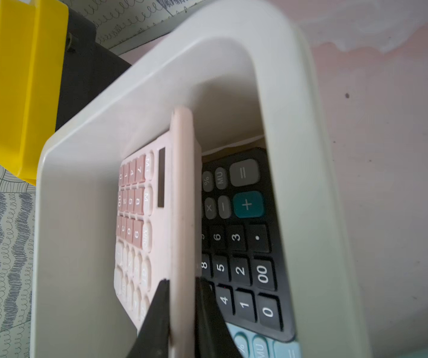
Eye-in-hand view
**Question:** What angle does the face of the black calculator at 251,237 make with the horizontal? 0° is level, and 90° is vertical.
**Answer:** 7°.

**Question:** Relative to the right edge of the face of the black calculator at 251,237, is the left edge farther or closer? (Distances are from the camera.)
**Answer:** Farther.

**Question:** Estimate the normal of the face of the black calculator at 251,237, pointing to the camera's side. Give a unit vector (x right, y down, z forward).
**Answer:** x=-0.56, y=-0.05, z=-0.83

